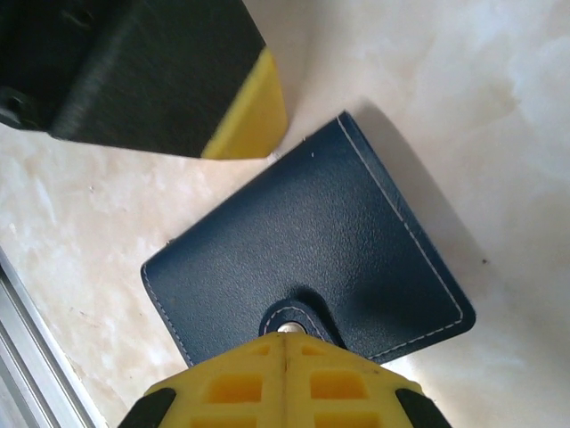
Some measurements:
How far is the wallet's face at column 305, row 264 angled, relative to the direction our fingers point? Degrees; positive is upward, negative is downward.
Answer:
21
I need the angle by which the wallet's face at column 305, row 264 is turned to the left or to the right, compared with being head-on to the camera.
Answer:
19° left
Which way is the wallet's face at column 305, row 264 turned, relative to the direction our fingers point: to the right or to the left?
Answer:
Left
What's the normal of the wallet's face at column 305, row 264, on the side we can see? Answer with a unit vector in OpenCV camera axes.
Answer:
x=-0.38, y=0.07, z=-0.92
